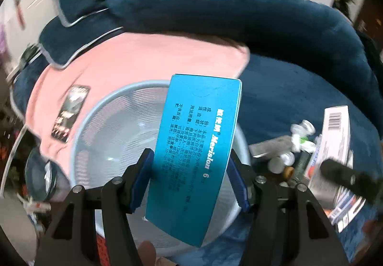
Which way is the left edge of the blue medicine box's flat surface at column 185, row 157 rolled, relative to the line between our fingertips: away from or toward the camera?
away from the camera
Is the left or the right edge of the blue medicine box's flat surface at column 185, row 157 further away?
the left edge
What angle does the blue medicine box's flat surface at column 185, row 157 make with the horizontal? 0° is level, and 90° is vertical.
33 degrees
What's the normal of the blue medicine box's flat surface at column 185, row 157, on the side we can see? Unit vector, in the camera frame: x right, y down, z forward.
(-0.36, -0.10, -0.93)
